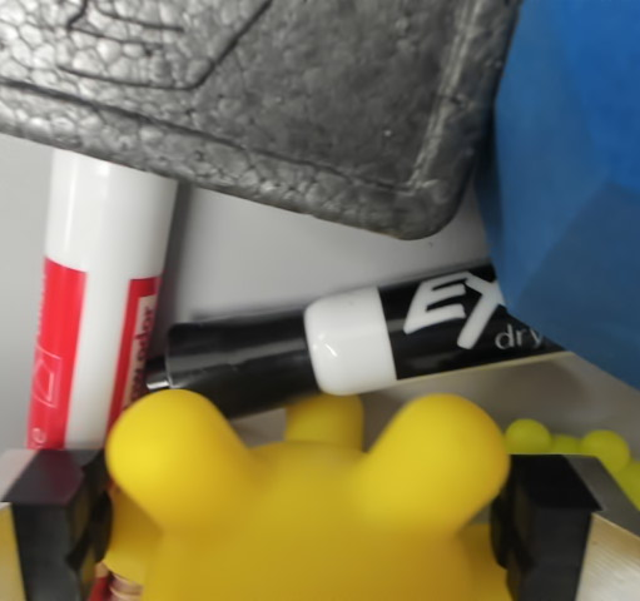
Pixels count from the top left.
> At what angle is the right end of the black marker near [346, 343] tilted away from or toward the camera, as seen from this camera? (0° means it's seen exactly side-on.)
4 degrees toward the camera.
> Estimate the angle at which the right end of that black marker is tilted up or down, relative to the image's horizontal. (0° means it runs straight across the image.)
11 degrees up.
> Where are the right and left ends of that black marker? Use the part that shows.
[552, 303] and [147, 381]
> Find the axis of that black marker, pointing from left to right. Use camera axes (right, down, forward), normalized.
x=0.98, y=-0.20, z=-0.09
